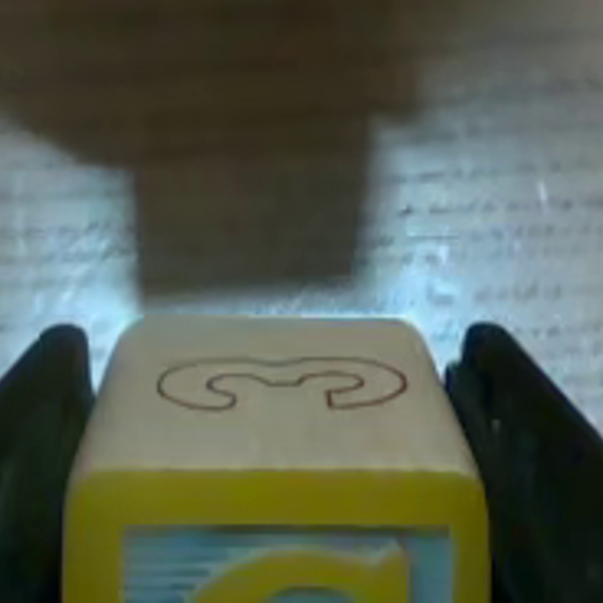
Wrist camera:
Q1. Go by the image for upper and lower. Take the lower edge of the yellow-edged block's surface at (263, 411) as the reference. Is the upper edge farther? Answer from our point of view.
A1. Yes

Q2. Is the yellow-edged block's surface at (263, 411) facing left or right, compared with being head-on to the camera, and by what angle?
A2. 0°

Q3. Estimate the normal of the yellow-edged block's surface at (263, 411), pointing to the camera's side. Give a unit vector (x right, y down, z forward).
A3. [0.01, -0.92, -0.39]

